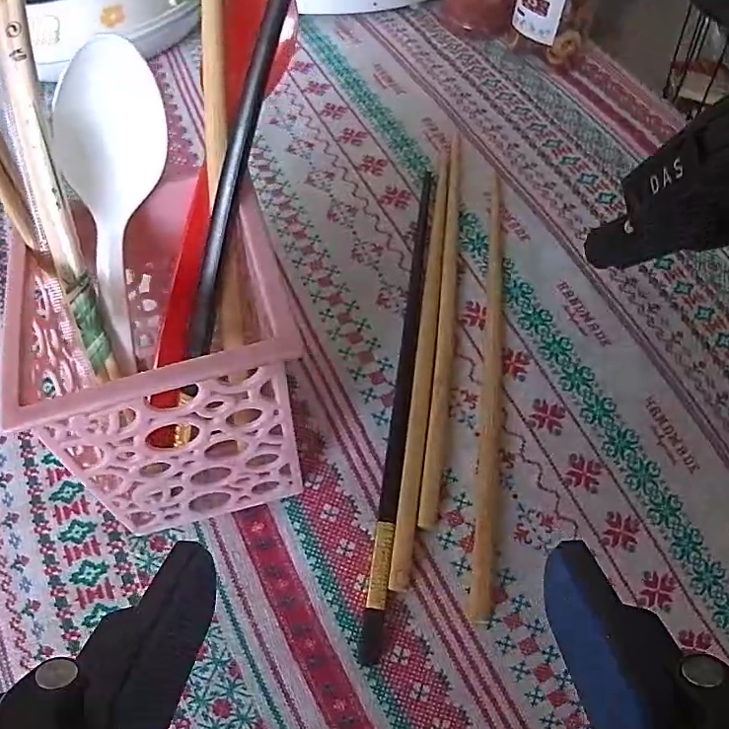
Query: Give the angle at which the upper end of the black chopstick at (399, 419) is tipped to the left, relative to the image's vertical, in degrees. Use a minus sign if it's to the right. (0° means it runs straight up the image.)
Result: -7
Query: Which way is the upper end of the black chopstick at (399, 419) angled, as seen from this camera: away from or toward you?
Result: away
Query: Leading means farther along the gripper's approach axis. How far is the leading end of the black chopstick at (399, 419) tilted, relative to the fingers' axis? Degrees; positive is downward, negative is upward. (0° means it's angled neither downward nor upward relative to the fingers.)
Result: -44
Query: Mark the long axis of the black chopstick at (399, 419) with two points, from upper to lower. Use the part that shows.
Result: (429, 172) and (366, 665)
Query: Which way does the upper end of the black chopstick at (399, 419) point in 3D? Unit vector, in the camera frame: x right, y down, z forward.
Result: (0.14, -0.82, 0.55)
